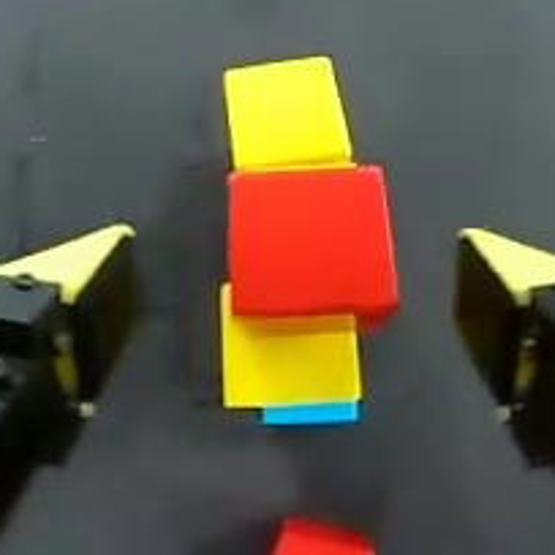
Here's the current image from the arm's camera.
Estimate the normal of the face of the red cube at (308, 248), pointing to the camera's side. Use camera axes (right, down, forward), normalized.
x=-0.03, y=-0.17, z=-0.98
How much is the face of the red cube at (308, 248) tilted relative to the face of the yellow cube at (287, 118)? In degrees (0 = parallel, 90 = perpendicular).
1 degree
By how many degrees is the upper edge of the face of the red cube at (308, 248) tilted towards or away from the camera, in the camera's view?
Away from the camera by 13 degrees
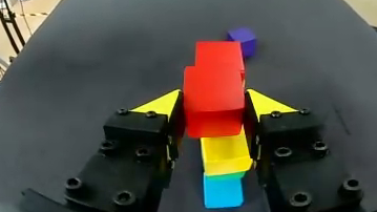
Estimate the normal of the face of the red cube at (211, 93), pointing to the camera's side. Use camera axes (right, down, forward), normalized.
x=-0.13, y=-0.63, z=-0.77
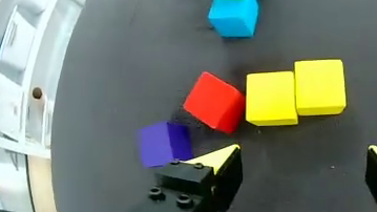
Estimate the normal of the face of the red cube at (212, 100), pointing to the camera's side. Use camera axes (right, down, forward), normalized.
x=-0.49, y=-0.21, z=-0.84
